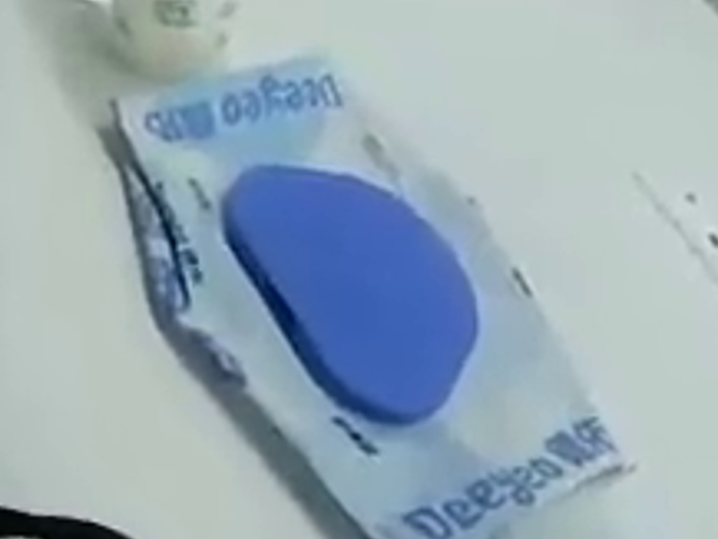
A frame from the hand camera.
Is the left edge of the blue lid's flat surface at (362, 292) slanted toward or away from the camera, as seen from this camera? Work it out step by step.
Normal (right, down, forward): [0.29, -0.62, -0.73]
Result: Toward.
